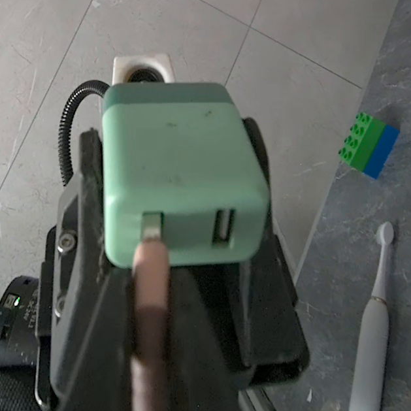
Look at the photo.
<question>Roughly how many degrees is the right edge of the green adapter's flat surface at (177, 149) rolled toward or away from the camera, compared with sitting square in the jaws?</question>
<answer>5° away from the camera</answer>
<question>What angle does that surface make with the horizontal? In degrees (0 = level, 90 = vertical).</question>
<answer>73°</answer>
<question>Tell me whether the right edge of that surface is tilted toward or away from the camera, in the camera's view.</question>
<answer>away from the camera</answer>
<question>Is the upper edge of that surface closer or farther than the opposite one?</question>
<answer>farther</answer>
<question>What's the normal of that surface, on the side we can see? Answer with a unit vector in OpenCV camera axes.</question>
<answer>x=0.18, y=-0.54, z=-0.82</answer>
